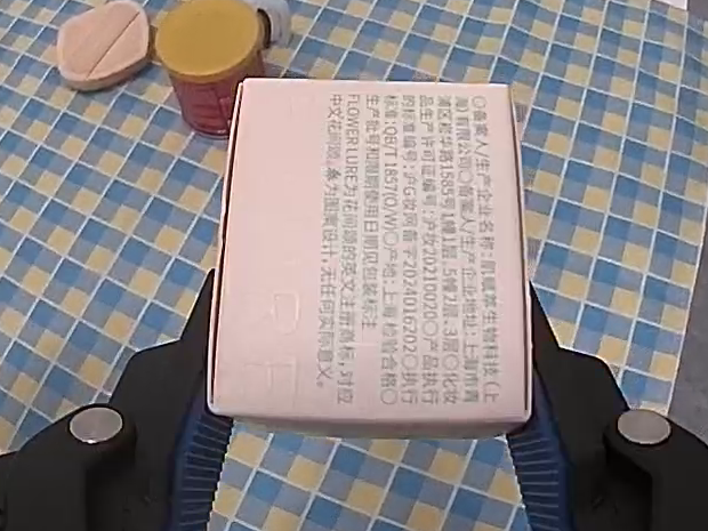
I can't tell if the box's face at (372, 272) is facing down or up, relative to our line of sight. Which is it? Up.
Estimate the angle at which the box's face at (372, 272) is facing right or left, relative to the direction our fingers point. 1 deg left.
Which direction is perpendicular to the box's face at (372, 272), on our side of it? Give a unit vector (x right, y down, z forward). x=-0.01, y=-0.27, z=-0.96
